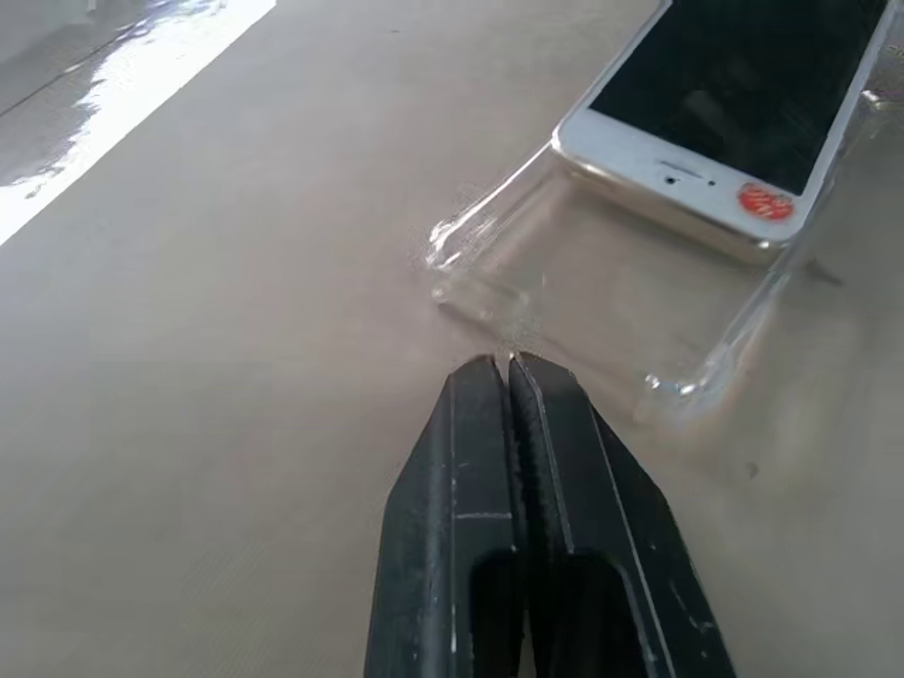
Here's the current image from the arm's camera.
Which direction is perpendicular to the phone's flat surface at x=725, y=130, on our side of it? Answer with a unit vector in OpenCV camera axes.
(-0.04, -0.47, -0.88)
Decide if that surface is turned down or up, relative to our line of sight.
up
